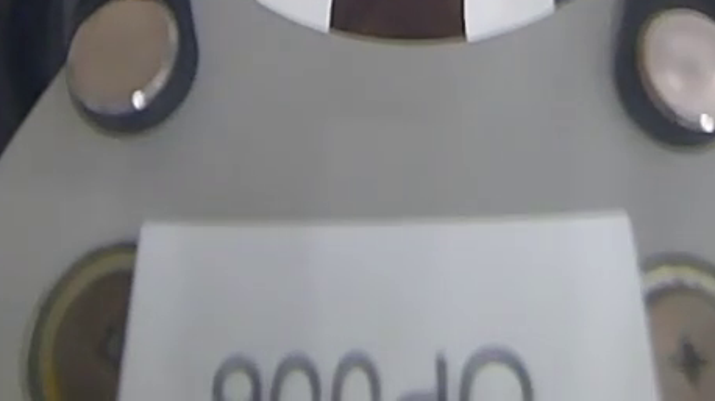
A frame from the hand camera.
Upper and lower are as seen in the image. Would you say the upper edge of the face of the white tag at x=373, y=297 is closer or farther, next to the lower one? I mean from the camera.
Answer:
Farther
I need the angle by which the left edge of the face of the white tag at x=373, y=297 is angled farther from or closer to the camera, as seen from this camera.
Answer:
Farther by 2 degrees
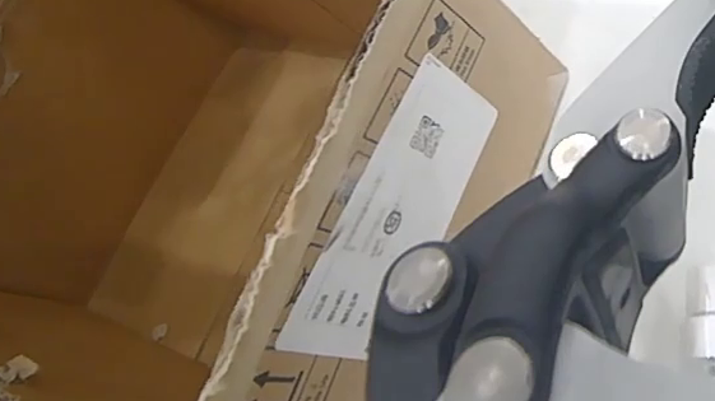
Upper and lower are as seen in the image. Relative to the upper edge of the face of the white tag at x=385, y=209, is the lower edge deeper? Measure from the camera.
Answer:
Yes
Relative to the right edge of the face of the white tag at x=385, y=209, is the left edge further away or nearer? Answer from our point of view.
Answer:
Nearer
